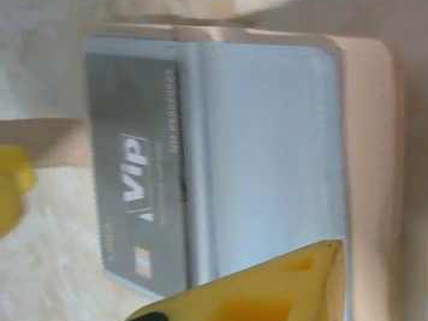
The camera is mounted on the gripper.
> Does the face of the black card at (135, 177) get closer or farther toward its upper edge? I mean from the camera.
Closer
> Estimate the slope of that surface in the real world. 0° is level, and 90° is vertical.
4°
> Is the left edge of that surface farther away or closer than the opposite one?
Farther away
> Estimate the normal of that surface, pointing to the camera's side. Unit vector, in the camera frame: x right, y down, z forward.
x=-0.78, y=0.25, z=-0.57
